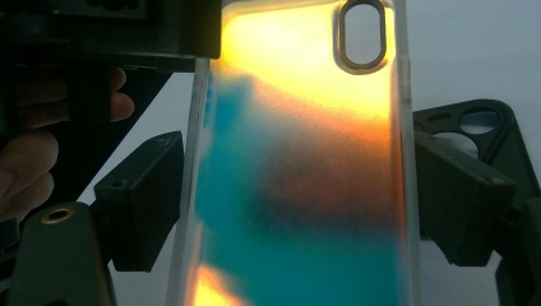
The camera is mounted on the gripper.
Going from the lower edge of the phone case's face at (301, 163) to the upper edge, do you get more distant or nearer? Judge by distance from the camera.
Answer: More distant
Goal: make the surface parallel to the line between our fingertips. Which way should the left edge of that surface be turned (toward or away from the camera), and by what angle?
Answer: Turn it 8 degrees toward the camera
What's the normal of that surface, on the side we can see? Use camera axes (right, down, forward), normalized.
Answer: (-0.12, -0.26, -0.96)
